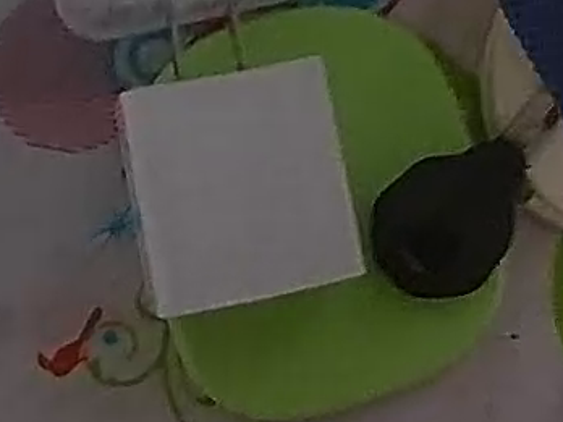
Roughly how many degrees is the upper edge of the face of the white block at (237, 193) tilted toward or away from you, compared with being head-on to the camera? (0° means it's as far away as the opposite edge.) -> 2 deg away.
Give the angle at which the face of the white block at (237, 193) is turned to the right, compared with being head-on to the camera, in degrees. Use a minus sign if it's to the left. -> 10
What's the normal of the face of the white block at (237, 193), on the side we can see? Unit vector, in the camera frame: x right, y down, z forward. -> (0.22, -0.01, -0.98)
